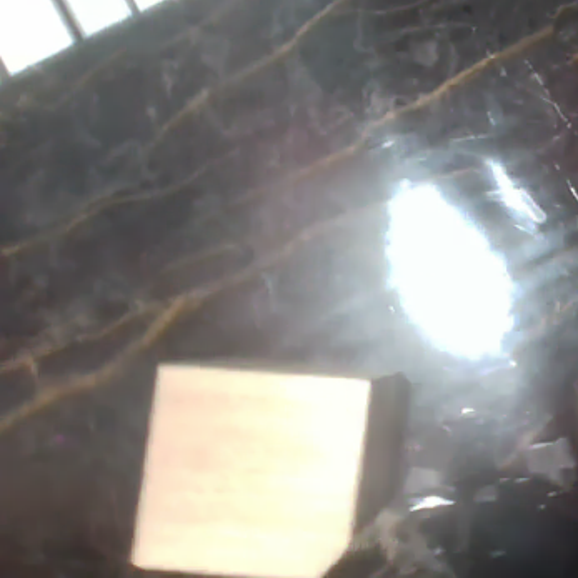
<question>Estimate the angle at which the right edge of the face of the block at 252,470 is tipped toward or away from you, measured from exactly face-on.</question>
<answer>toward by 18°</answer>
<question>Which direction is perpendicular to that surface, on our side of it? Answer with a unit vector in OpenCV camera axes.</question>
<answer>(-0.27, -0.05, -0.96)</answer>
